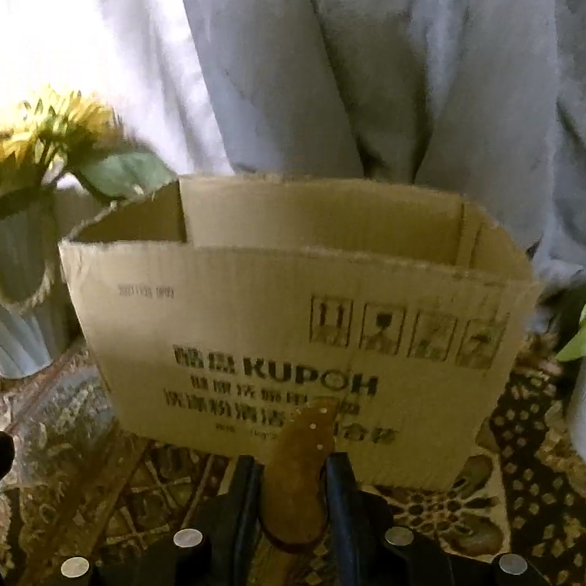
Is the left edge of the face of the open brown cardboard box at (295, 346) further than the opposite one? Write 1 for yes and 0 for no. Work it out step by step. Normal (right, down, forward): x=-0.22, y=0.49, z=-0.84
Result: 1
